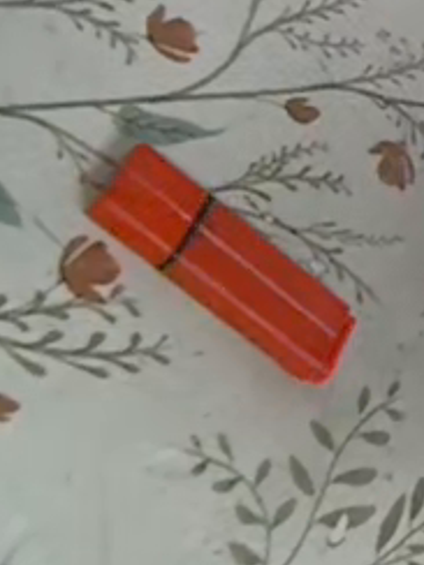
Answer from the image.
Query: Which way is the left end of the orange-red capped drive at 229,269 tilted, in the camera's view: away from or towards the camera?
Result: Towards the camera
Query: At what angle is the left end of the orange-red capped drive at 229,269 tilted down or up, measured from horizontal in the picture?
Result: 38° up
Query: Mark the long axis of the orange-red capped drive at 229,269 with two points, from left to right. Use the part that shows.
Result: 107,174 and 346,359
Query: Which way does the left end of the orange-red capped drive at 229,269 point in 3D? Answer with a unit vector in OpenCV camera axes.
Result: x=-0.78, y=-0.61, z=-0.15
